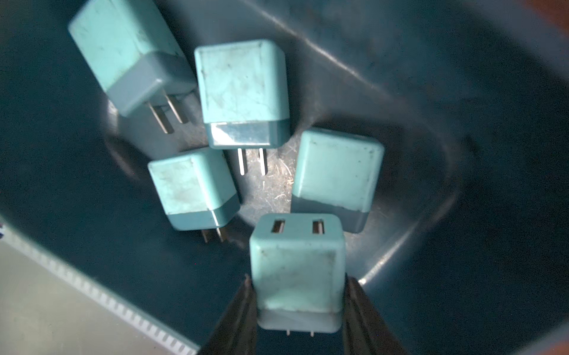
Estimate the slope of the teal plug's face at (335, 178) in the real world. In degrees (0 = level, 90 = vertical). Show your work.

Normal (right, down, forward): [-0.22, 0.27, -0.94]
Up: [-0.21, 0.34, -0.92]
Result: 5 degrees

